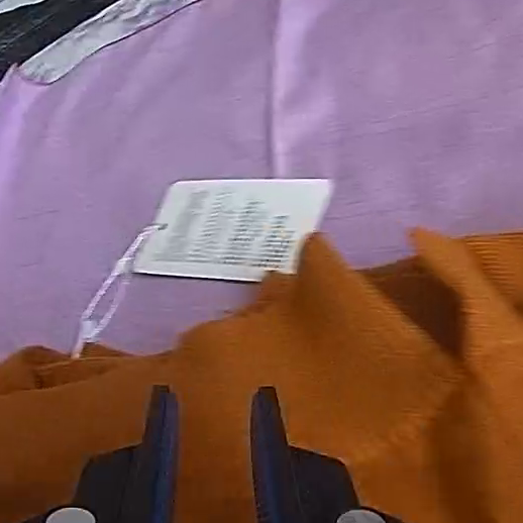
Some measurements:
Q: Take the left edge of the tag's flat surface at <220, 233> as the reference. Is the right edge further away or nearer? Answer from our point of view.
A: Nearer
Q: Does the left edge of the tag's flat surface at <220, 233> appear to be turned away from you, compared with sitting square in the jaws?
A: Yes
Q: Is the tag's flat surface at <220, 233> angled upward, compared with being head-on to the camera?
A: Yes
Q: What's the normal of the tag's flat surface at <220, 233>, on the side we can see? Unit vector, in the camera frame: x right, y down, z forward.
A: [-0.54, -0.49, -0.69]
